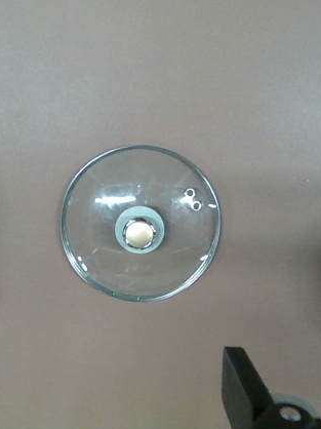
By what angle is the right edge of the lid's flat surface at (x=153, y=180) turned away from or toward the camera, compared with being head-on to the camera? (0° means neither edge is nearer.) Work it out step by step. Normal (right, down, forward): x=0.04, y=0.19, z=-0.98
Result: away from the camera by 1°
